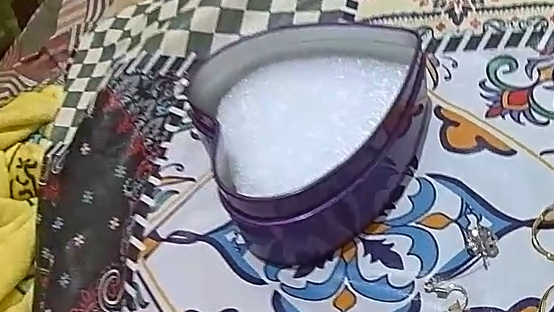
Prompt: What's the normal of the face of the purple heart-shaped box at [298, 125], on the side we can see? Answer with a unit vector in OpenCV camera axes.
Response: x=-0.28, y=-0.69, z=-0.67

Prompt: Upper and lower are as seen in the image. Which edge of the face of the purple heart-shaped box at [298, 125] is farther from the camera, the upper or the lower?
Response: upper

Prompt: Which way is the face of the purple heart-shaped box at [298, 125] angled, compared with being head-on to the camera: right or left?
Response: left

